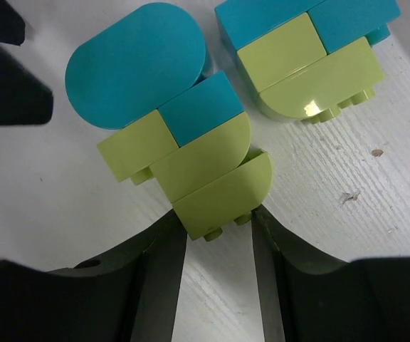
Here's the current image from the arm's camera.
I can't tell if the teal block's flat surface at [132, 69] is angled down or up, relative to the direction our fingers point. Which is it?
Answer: Up.
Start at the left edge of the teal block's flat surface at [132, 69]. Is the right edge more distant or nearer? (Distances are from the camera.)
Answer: Nearer.
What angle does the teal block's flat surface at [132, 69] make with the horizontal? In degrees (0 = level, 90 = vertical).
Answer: 2°.
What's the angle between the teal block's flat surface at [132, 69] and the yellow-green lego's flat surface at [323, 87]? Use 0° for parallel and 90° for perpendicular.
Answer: 3°.
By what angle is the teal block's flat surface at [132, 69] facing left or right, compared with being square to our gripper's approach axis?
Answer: Left by 3°.
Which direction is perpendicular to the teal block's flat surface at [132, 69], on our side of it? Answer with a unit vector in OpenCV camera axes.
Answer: (-0.13, 0.09, -0.99)
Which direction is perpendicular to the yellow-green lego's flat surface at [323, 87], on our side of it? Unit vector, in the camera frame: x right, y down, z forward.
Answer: (-0.14, 0.14, -0.98)
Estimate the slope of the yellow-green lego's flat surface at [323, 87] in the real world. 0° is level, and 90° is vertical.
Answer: 1°.
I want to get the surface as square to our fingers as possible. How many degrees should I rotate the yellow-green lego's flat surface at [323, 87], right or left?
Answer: Turn it right by 4°.
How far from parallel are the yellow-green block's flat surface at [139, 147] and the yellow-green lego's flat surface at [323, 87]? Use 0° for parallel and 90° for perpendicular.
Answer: 0°.
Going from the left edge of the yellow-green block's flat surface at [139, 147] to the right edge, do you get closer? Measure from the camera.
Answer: Yes.
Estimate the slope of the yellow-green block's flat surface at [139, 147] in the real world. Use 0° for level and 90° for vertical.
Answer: 1°.
